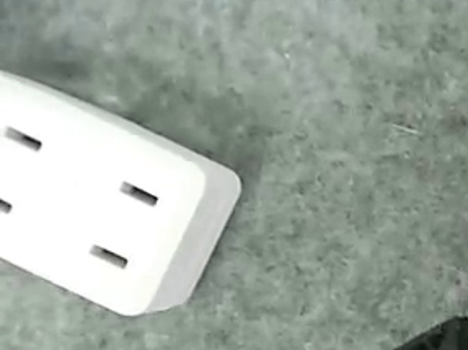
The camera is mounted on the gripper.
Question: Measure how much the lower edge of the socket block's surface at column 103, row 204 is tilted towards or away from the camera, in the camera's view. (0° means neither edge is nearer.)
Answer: 3 deg towards

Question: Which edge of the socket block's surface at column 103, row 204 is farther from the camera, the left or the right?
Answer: left

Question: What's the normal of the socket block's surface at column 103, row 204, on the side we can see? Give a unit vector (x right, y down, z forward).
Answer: x=-0.30, y=-0.08, z=-0.95

